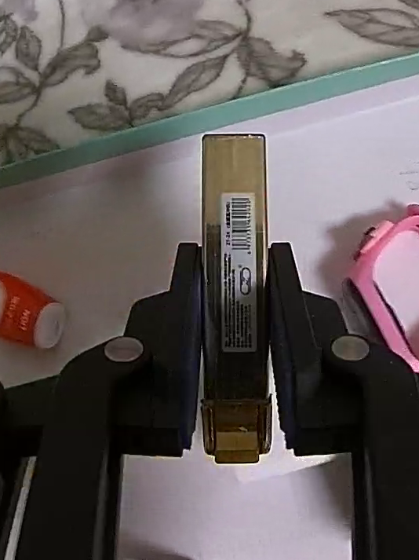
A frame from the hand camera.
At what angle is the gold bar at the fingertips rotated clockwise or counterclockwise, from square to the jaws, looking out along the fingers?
1° CCW
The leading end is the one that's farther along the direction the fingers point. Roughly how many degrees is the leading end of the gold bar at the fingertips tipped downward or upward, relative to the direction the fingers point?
58° up
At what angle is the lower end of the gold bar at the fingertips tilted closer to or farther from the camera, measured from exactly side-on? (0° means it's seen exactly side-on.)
3° farther
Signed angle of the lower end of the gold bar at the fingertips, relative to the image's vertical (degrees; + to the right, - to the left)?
1
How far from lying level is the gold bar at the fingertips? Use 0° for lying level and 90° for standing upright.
10°
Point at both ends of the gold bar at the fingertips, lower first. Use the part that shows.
(238, 462) and (234, 134)
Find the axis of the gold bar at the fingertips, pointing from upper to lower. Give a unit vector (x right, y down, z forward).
[0.01, 1.00, 0.01]
